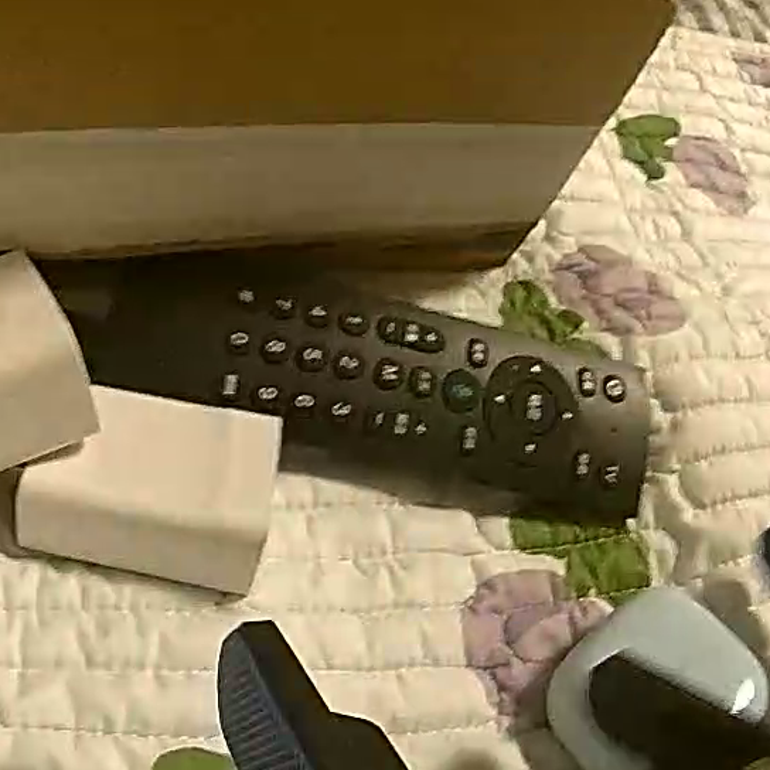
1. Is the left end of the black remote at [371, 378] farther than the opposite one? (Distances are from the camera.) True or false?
False
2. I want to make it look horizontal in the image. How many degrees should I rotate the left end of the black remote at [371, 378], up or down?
Turn it down by 17°
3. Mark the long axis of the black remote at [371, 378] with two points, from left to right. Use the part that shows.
[87, 299] and [647, 467]
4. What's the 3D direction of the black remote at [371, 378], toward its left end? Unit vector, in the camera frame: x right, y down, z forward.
(-0.94, -0.27, -0.23)
